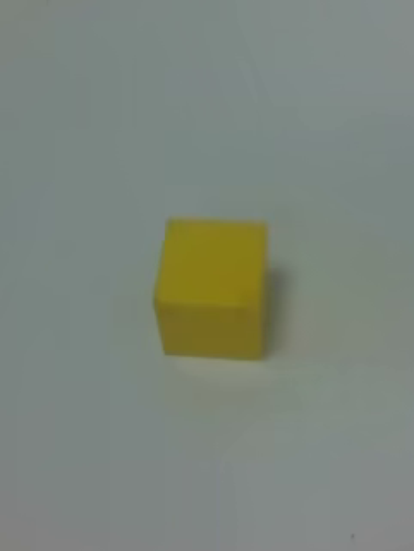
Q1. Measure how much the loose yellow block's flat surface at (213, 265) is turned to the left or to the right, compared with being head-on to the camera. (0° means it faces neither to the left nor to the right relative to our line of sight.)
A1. 3 degrees left

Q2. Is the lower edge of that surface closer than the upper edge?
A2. yep

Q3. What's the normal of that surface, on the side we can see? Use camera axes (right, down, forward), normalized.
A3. [-0.06, -0.54, -0.84]

